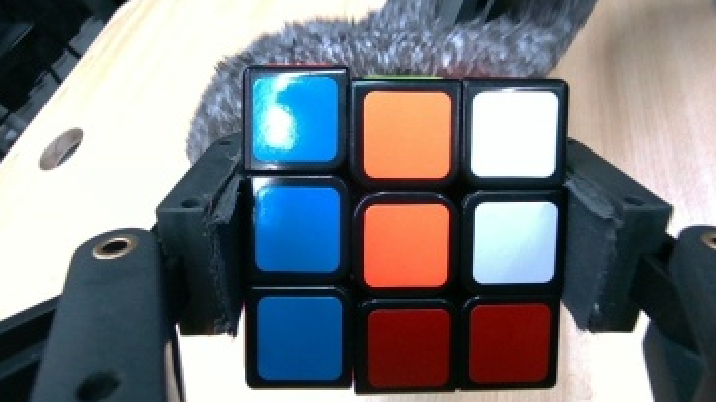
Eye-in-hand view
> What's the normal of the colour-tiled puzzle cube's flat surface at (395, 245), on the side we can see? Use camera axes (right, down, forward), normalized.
(0.00, 0.09, -1.00)
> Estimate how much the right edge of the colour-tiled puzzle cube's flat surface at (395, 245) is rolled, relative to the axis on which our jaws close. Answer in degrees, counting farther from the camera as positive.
1
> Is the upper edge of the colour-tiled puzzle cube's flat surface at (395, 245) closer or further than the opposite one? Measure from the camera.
Closer.
